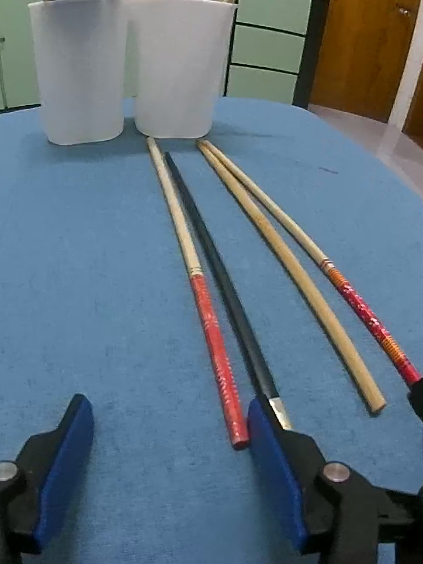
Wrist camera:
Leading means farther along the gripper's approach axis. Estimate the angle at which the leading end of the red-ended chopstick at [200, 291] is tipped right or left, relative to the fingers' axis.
Left by 11°.

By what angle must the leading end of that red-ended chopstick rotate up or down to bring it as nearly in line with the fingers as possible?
Turn it down by 37°.

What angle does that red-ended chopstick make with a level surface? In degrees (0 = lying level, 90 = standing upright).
0°.

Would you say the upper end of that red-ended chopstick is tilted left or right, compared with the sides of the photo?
Left.

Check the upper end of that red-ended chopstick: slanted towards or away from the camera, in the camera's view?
Away from the camera.

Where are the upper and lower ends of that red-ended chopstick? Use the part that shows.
[152, 136] and [243, 448]

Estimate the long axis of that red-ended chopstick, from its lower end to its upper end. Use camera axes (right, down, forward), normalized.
(-0.23, -0.72, 0.65)

